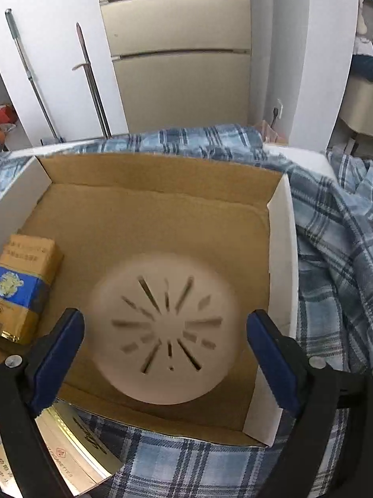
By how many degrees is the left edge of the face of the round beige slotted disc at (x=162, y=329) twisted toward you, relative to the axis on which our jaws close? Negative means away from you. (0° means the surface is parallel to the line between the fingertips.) 0
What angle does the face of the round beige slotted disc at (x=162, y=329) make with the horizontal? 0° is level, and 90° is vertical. 10°
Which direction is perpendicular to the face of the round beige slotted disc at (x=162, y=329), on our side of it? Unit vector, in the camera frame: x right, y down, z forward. (0.10, -0.41, -0.91)
